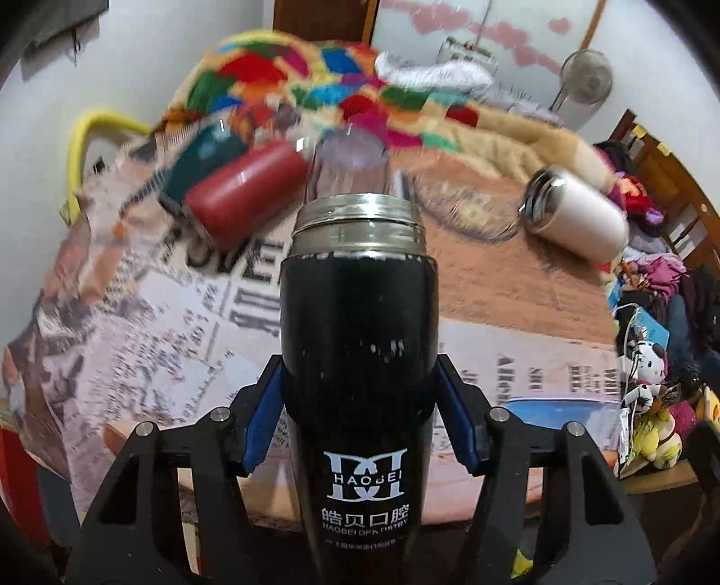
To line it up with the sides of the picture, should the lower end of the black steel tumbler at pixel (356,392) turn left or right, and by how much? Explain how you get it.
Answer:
Ends: lower (351,584); upper (362,193)
Result: Turn it 2° right
